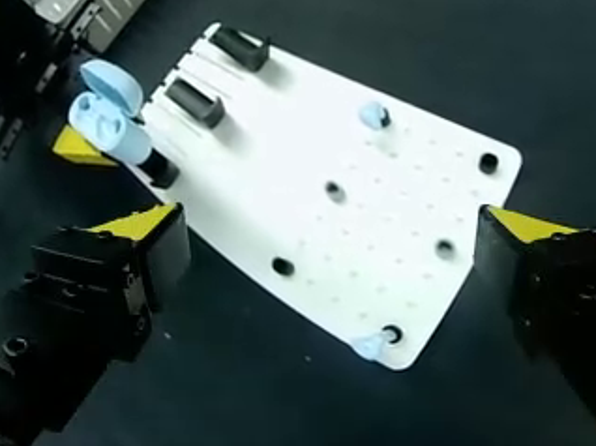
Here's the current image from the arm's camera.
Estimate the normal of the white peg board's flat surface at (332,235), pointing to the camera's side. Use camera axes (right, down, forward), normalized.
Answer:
x=-0.32, y=-0.22, z=-0.92
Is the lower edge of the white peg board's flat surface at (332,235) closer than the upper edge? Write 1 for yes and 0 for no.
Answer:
1
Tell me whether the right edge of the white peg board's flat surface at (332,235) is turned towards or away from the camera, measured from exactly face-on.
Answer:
towards the camera
